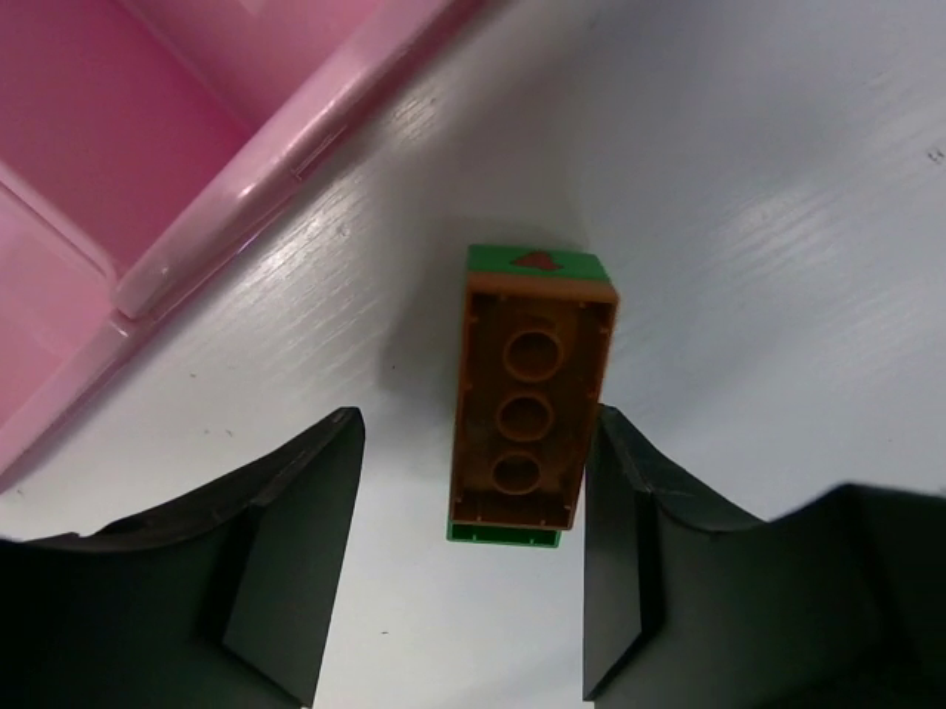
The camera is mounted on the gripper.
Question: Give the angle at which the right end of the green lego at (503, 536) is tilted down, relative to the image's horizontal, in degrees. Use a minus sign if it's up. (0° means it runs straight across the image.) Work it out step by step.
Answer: Ends: right (560, 539); left (447, 532)
Result: 3

